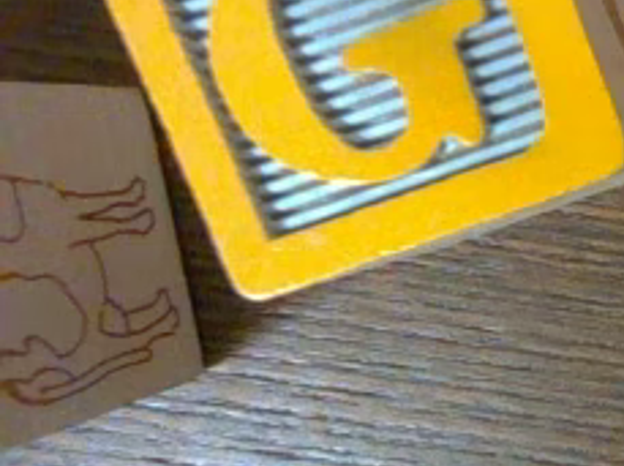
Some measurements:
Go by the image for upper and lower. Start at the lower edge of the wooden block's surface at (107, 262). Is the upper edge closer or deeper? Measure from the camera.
deeper

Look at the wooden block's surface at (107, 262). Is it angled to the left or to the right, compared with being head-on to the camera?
to the right

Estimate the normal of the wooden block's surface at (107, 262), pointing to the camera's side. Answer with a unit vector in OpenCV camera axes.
[0.85, -0.11, -0.52]

